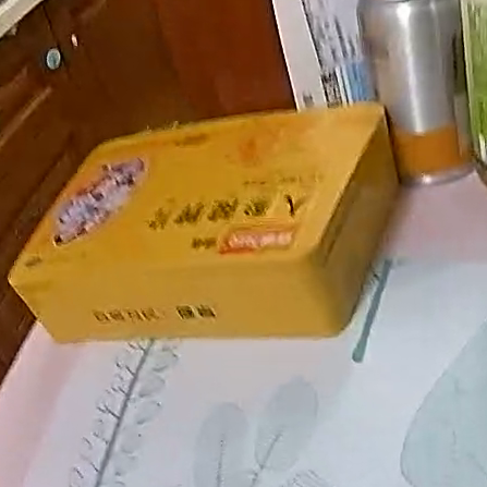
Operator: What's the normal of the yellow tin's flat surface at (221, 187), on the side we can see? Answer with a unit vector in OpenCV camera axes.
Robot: [-0.37, -0.70, -0.61]
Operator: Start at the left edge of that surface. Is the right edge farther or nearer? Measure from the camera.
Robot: Nearer
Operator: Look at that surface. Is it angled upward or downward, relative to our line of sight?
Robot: Upward
